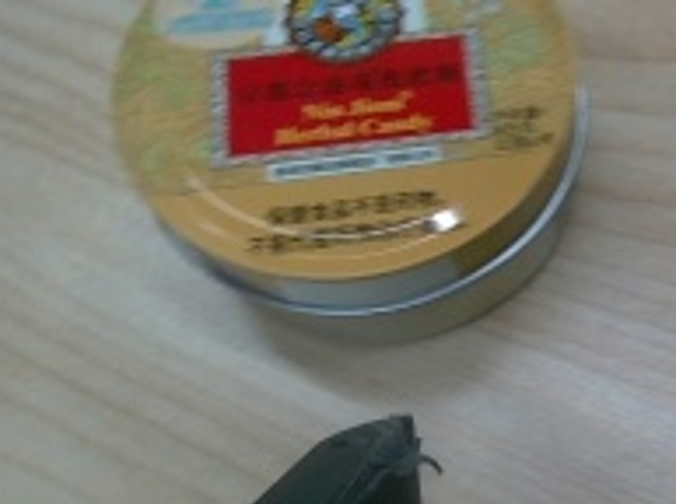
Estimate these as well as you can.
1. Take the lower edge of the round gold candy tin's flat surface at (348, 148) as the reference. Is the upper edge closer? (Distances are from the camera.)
Nope.
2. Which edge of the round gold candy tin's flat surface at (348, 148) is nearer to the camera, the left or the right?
Right.
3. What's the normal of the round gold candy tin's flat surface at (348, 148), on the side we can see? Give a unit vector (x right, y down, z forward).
x=-0.28, y=-0.48, z=-0.83
